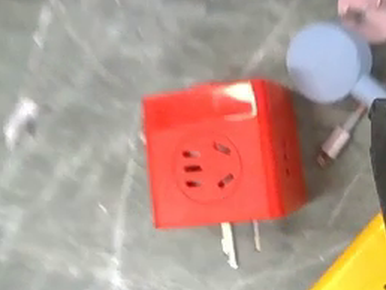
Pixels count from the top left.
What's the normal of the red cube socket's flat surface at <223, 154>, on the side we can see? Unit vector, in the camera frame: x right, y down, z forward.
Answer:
x=-0.35, y=0.01, z=-0.94
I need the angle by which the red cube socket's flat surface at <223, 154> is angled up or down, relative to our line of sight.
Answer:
down by 2°
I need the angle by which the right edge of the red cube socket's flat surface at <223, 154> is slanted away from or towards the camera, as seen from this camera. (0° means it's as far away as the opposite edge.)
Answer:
towards the camera by 18°
